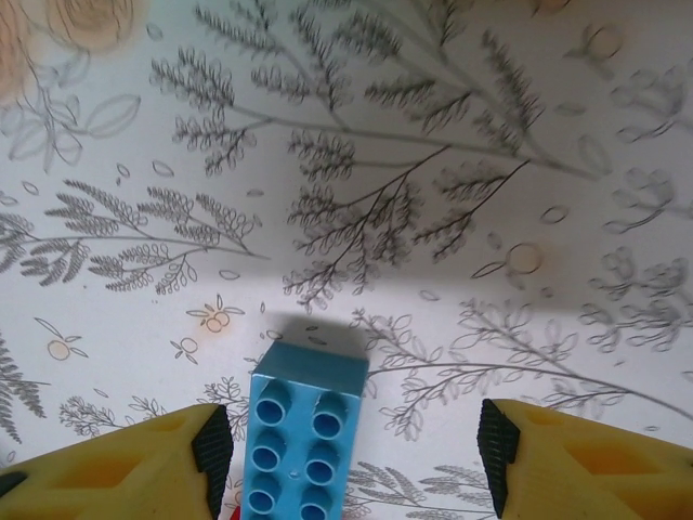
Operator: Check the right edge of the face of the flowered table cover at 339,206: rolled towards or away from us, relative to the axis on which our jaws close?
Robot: towards us
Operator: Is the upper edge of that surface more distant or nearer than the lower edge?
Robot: nearer
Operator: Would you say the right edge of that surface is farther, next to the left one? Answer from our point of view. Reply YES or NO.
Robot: NO
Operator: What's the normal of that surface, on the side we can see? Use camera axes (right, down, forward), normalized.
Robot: x=-0.17, y=0.28, z=-0.95
